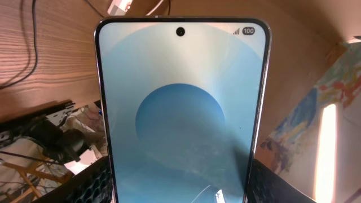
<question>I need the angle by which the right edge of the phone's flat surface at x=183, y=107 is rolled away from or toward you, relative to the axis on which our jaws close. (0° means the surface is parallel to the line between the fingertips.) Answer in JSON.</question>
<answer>{"direction": "toward", "degrees": 1}</answer>
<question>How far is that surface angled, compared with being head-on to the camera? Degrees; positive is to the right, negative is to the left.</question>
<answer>0</answer>
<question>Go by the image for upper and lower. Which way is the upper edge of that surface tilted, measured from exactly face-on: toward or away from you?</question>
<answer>Toward.</answer>
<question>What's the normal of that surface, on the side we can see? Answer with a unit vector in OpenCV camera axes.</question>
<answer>[-0.02, 0.30, -0.95]</answer>
